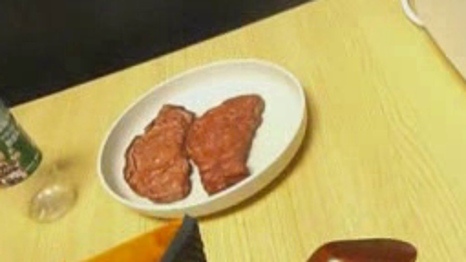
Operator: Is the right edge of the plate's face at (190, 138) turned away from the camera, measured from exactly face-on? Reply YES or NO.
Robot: NO
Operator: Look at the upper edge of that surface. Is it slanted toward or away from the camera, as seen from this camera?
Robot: away from the camera
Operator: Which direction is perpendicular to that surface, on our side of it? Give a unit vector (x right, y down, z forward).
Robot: [-0.37, -0.69, -0.62]
